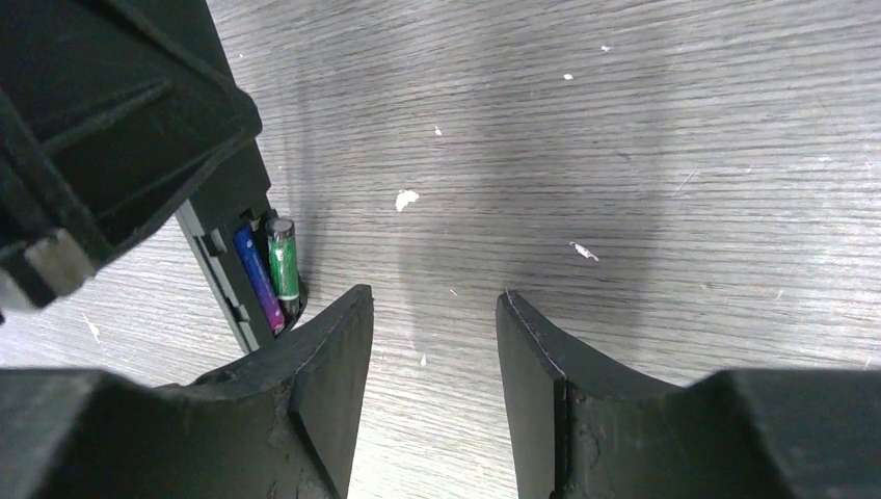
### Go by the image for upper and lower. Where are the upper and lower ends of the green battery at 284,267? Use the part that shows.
279,218 and 289,317

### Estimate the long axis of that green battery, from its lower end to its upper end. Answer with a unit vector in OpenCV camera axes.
[0.07, -0.89, -0.45]

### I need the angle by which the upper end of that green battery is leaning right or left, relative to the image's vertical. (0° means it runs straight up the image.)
6 deg left

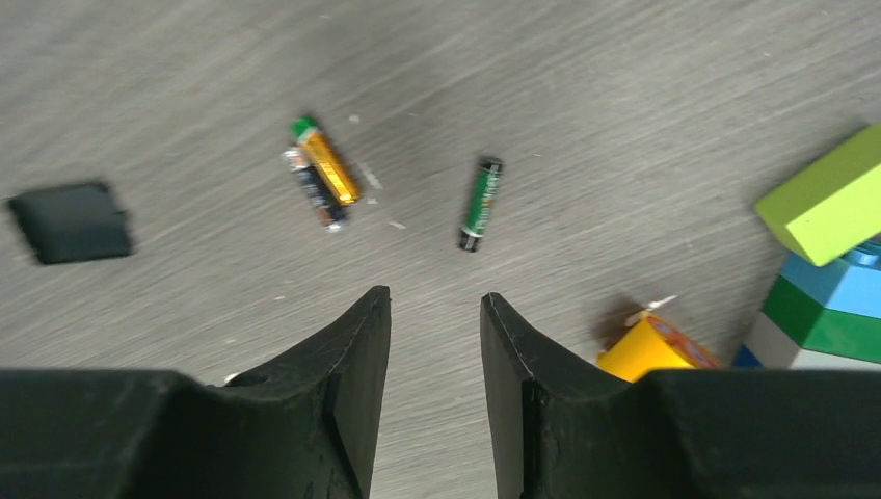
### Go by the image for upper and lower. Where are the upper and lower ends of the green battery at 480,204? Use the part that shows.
494,157 and 467,250

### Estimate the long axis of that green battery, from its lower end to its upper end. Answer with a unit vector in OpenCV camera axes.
[0.25, -0.91, -0.33]

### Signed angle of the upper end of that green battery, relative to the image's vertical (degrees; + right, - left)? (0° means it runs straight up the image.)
16

